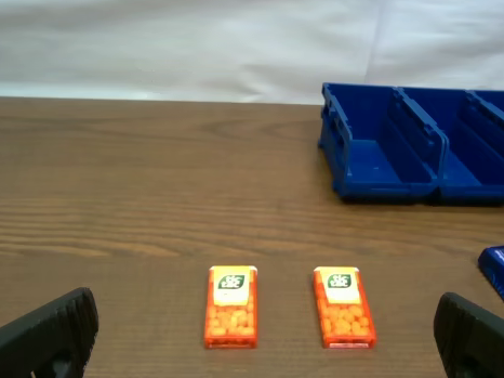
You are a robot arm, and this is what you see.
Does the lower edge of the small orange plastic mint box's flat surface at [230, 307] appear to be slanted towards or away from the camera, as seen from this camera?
Towards.
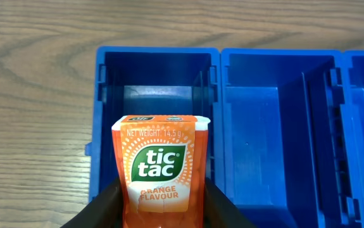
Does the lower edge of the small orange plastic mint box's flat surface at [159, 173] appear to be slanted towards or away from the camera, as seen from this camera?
Away.
